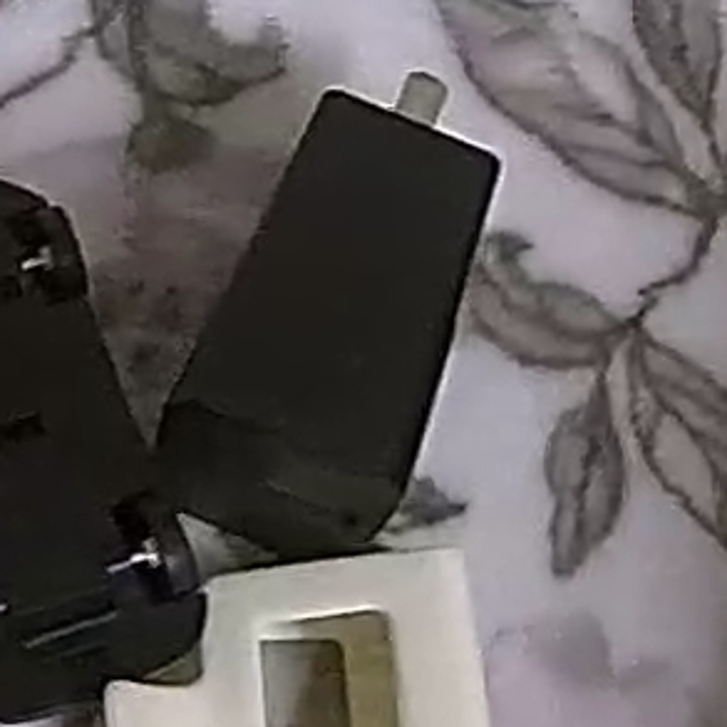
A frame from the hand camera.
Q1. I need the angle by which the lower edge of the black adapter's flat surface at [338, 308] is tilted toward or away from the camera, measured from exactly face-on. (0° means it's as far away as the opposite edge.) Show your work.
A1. Normal (right, down, forward): x=0.22, y=-0.40, z=-0.89
Result: 26 deg toward the camera.

